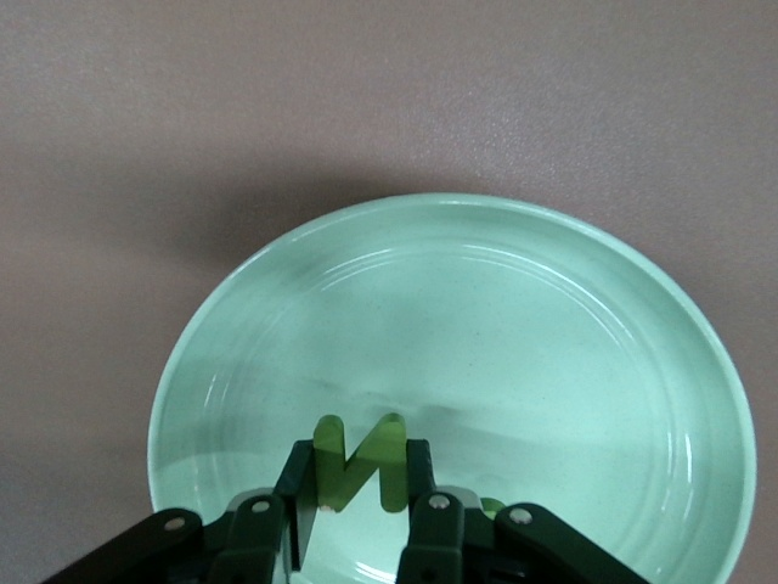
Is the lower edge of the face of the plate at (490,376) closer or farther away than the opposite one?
Farther away.

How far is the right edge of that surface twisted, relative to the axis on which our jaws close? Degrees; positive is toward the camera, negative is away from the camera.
4

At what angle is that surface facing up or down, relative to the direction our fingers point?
Down by 7°.

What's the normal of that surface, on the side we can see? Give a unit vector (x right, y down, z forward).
(-0.07, 0.23, -0.97)

